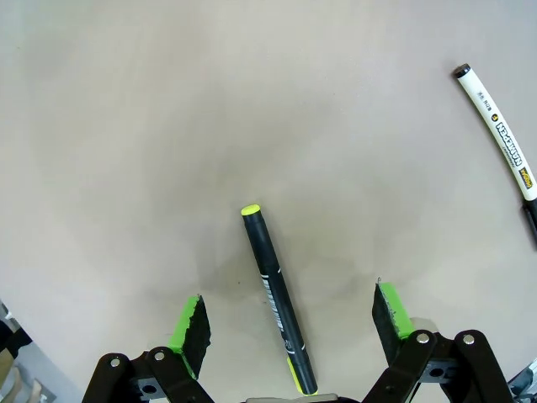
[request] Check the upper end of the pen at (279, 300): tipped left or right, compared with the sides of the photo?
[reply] left
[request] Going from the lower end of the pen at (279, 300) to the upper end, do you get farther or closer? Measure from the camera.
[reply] closer
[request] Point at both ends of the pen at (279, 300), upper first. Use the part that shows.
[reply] (250, 205) and (310, 395)
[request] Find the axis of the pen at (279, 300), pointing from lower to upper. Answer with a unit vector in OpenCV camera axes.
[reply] [-0.27, -0.94, -0.21]
